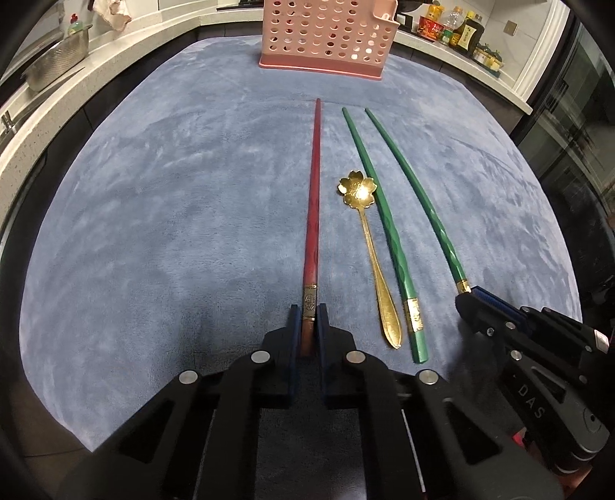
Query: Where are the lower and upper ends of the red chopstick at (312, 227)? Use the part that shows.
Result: (306, 356) and (318, 98)
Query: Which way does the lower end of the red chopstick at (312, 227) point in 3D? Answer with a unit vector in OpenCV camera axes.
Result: [-0.05, 0.90, -0.43]
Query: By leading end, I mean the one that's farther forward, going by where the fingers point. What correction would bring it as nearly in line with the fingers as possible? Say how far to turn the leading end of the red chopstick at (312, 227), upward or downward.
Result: Turn it 49 degrees down.
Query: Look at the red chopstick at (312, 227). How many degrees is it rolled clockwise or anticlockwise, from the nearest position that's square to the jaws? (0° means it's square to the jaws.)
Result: 4 degrees clockwise.
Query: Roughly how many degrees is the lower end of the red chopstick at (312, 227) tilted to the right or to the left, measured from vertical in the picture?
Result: 3 degrees left.
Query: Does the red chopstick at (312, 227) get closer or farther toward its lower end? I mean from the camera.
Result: Closer.
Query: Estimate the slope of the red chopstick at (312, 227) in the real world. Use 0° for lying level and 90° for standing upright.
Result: 0 degrees.
